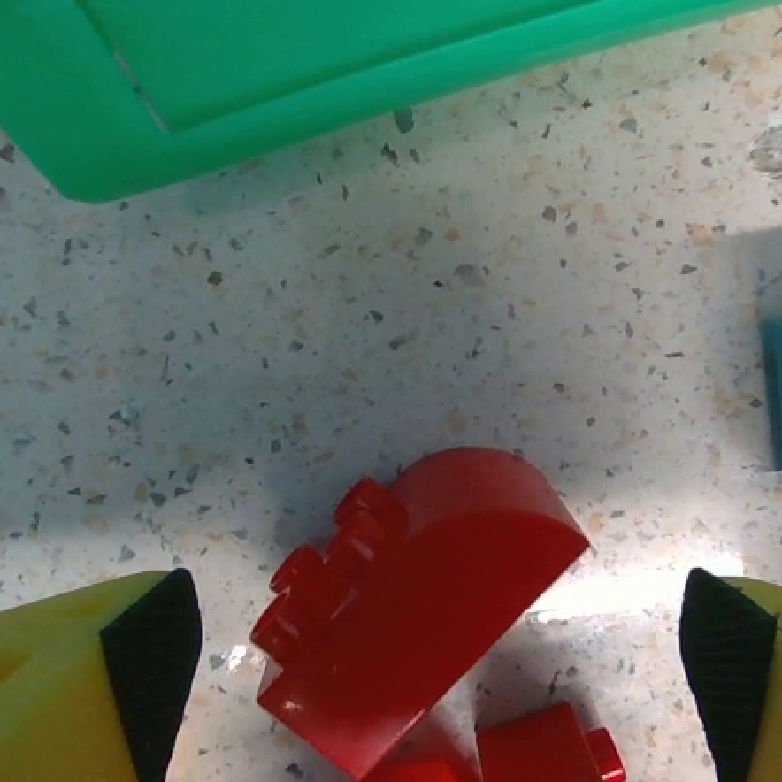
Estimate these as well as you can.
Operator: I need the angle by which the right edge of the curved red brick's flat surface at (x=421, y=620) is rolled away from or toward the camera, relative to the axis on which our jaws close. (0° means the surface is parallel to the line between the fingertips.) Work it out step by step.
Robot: Normal (right, down, forward): [-0.07, 0.20, -0.98]
Line between the fingertips: [1.00, 0.00, -0.08]
Result: 0°.
